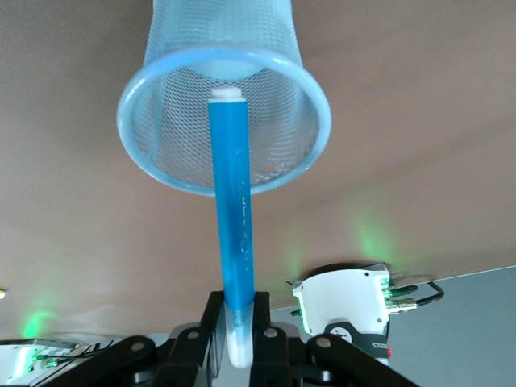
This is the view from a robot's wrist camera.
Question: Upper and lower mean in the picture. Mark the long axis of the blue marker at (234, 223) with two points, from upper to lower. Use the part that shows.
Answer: (228, 87) and (241, 368)

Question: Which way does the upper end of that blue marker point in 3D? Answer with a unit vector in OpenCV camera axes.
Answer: [-0.02, -0.95, -0.32]

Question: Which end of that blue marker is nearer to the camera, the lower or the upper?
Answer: upper

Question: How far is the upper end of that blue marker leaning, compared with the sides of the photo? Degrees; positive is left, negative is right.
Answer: 3

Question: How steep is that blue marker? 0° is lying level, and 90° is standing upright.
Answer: 38°

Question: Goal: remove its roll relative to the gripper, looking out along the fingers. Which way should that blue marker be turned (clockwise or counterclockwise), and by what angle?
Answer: 0°

